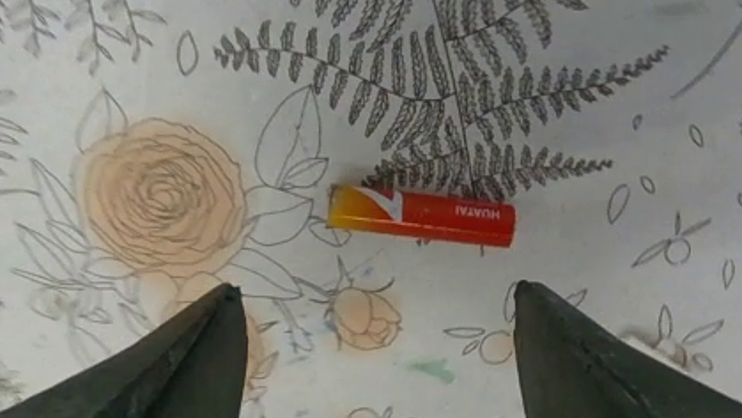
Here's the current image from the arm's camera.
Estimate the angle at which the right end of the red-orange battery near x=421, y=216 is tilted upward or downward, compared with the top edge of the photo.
7° down
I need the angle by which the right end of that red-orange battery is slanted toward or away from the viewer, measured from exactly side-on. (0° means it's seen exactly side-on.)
5° away
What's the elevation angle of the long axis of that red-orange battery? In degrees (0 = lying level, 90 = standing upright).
1°
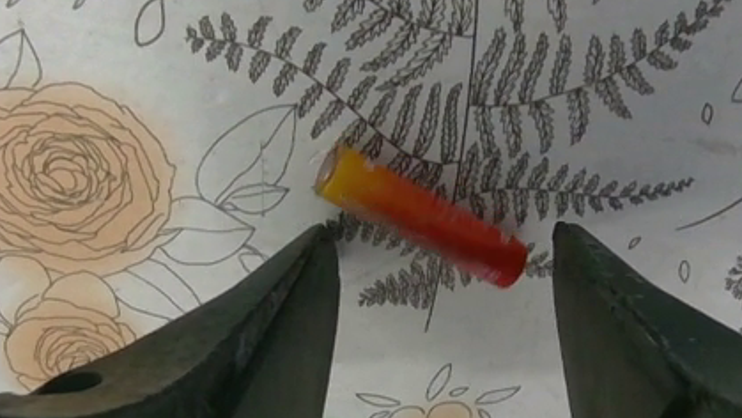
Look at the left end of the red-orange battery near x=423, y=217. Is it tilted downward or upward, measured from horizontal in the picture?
up
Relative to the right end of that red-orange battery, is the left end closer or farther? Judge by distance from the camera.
closer
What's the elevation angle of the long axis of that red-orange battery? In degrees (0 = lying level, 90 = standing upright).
0°
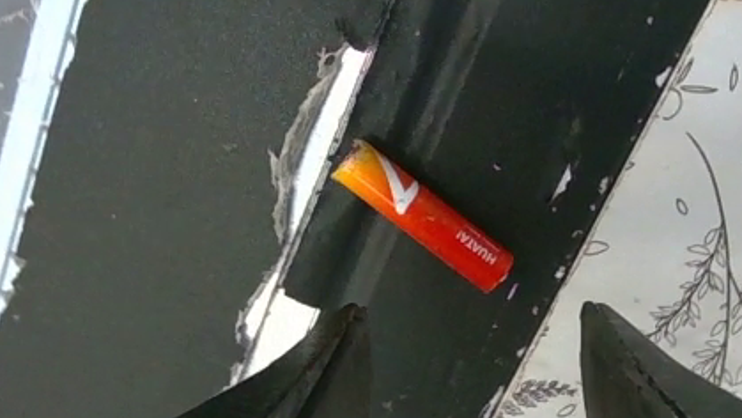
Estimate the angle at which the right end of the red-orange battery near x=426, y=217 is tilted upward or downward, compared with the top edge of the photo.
39° down
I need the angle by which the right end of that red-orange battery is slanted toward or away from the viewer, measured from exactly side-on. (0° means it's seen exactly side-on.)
10° away
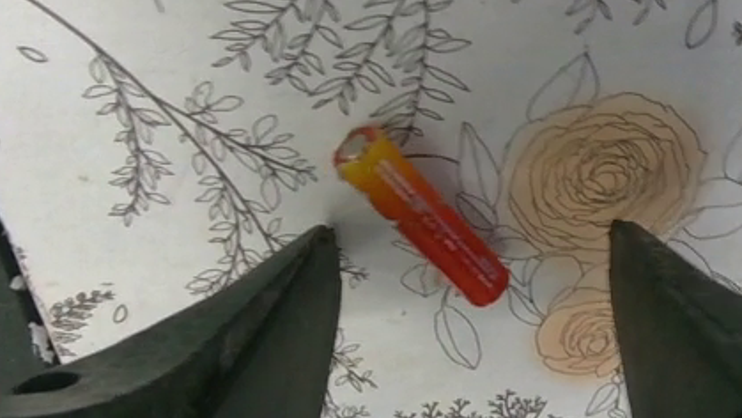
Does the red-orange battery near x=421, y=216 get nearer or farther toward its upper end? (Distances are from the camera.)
nearer
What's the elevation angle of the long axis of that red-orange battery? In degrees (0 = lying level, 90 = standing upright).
4°
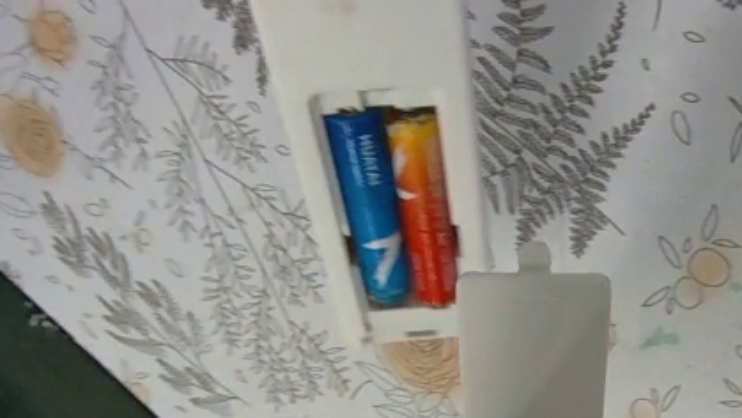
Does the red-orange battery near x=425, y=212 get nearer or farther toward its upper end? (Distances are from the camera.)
nearer
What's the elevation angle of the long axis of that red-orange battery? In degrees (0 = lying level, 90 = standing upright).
22°
